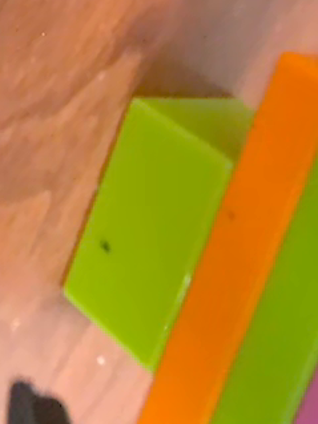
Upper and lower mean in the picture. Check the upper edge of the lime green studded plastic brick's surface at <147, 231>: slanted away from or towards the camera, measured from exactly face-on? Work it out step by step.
Normal (right, down, forward): (-0.49, 0.18, -0.85)
Result: Towards.
